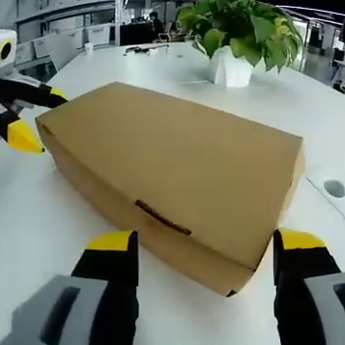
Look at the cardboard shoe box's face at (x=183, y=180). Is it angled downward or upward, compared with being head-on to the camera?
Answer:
up
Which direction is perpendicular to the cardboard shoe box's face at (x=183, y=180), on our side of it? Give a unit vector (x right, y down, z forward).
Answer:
x=-0.05, y=-0.73, z=-0.68
